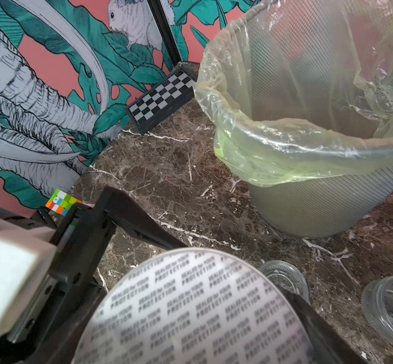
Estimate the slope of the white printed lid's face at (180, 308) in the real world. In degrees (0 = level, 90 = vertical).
17°.
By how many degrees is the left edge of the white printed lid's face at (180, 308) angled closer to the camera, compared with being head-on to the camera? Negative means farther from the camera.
-5
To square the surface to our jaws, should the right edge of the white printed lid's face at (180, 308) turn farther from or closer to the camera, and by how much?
Turn it farther from the camera by 2°.
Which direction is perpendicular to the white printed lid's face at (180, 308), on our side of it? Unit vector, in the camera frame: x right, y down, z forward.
x=-0.02, y=-0.59, z=-0.81
